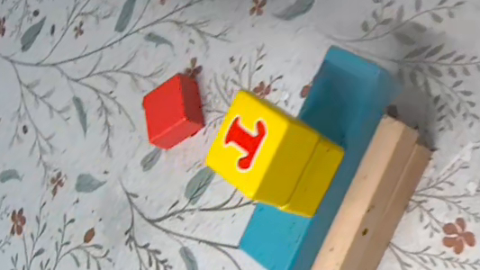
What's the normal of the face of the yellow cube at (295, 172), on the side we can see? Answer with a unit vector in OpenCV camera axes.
x=0.60, y=0.41, z=-0.68
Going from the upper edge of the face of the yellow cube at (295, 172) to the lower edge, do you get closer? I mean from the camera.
no
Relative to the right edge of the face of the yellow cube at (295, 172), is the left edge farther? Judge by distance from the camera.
no
